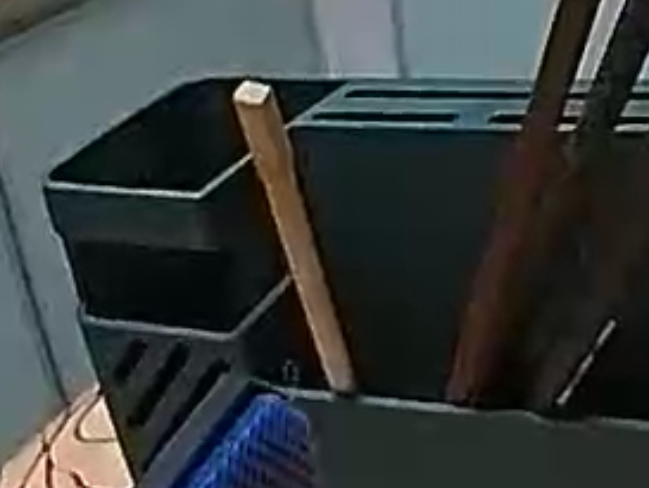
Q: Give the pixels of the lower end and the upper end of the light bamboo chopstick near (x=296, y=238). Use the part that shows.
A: (x=348, y=395) and (x=250, y=79)
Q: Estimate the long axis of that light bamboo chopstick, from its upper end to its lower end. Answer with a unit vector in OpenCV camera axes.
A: x=0.18, y=0.64, z=0.75
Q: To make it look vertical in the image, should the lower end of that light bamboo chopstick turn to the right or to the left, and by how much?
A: Turn it 17 degrees to the left
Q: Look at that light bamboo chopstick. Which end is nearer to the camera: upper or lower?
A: The upper end
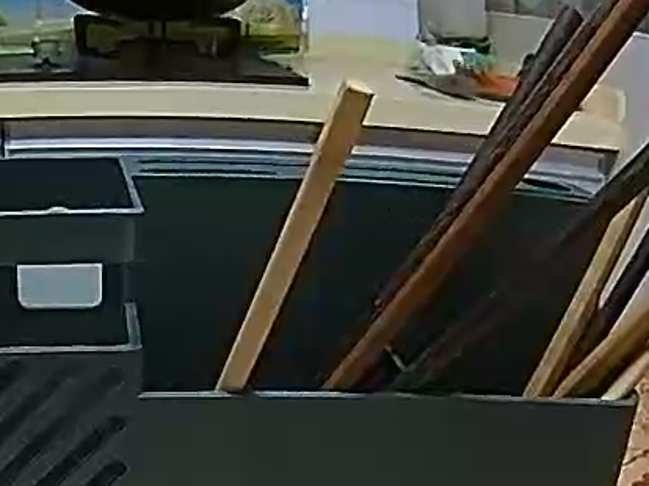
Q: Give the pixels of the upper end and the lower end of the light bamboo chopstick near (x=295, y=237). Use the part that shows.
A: (x=360, y=82) and (x=226, y=393)
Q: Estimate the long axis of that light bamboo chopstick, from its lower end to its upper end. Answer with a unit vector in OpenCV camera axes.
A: x=0.36, y=-0.76, z=-0.54
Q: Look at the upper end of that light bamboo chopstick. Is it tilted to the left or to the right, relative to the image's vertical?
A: To the right
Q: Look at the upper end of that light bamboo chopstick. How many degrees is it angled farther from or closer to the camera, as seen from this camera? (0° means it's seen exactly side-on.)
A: 34 degrees closer to the camera
